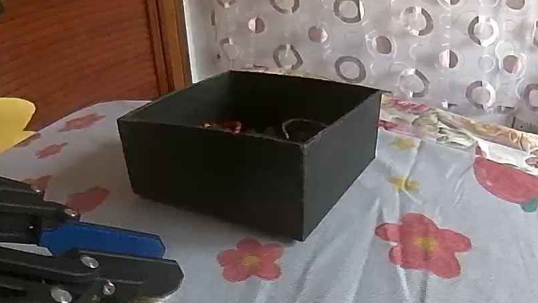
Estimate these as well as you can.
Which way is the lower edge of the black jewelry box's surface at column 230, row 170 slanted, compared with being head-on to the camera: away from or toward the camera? Away from the camera
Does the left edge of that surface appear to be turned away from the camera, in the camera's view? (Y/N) Y
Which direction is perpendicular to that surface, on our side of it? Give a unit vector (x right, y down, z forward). [-0.49, 0.38, -0.79]
